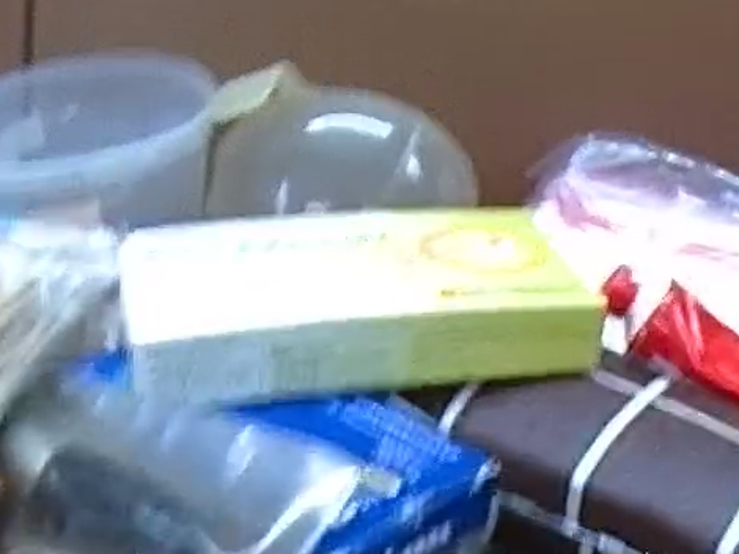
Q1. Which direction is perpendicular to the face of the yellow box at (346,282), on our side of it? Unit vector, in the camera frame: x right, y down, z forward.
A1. [0.07, -0.90, -0.44]

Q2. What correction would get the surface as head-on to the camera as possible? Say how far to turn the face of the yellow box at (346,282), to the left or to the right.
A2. turn it left by 7 degrees

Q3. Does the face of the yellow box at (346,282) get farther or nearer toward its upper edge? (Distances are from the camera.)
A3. farther

